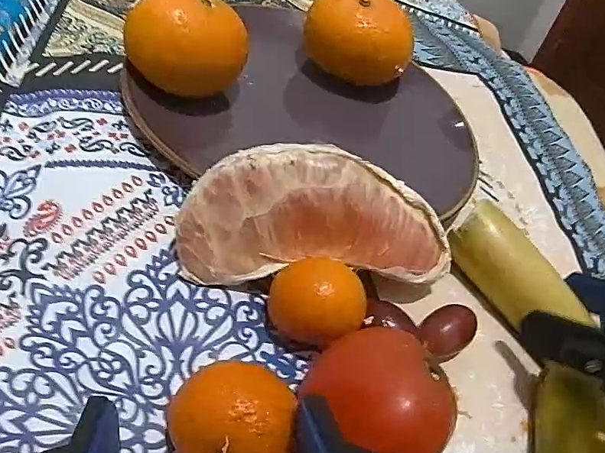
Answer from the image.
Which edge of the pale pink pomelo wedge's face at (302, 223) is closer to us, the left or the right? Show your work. Normal (right, down, forward): (0.24, 0.14, -0.96)
Result: Left.
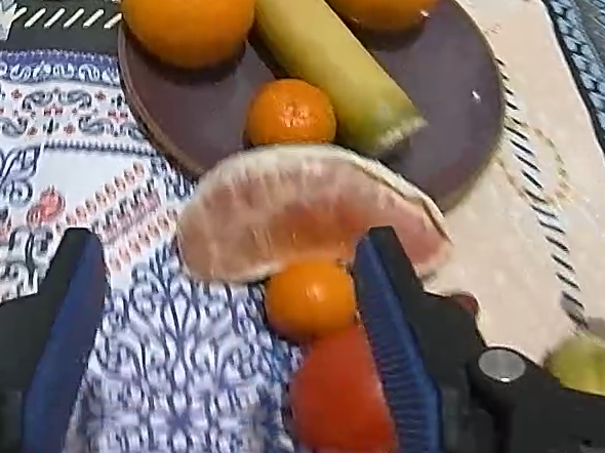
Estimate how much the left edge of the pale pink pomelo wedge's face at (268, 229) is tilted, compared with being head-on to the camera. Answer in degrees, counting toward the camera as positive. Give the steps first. Normal (right, down, forward): (0.17, 0.32, -0.93)
Result: 7
